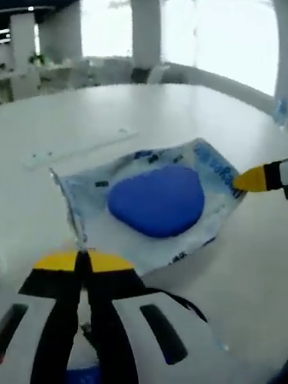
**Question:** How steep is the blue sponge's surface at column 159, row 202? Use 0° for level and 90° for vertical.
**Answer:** 7°

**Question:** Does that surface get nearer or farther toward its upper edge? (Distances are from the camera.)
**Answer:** farther

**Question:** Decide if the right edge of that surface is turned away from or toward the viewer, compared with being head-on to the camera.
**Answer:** away

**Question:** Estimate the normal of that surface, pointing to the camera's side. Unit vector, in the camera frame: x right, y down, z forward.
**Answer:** x=0.24, y=-0.65, z=-0.72

